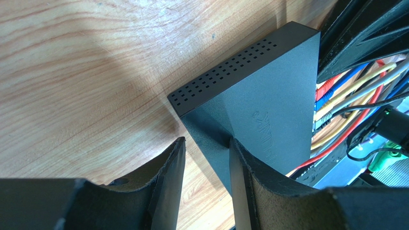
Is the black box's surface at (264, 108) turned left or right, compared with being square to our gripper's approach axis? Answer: right
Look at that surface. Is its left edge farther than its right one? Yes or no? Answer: no
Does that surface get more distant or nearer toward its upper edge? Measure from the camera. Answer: nearer
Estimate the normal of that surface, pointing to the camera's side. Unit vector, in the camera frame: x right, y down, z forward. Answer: x=0.39, y=0.56, z=-0.73
